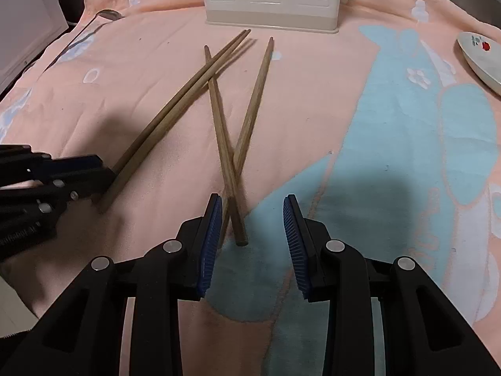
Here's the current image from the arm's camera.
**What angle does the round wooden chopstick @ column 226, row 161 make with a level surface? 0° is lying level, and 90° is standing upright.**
1°

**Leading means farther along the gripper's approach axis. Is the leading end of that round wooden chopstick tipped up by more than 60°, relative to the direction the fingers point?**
no

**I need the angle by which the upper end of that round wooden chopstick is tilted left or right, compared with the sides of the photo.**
left by 10°

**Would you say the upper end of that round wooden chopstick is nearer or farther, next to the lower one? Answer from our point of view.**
farther

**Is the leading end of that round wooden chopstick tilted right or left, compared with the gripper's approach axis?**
left

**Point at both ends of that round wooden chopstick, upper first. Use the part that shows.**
column 211, row 76 and column 242, row 245

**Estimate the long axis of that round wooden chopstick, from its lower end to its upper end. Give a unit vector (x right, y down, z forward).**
(-0.21, -0.87, 0.46)

